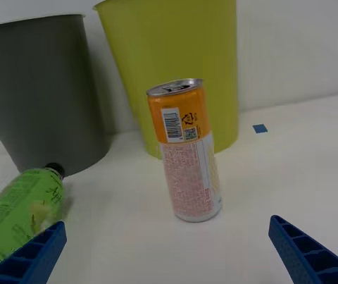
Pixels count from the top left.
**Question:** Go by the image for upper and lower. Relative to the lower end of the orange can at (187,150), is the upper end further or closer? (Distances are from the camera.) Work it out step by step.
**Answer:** Ends: upper (173,81); lower (200,221)
Axis, lower to upper (right, down, forward): [-0.19, -0.90, -0.40]
Result: closer

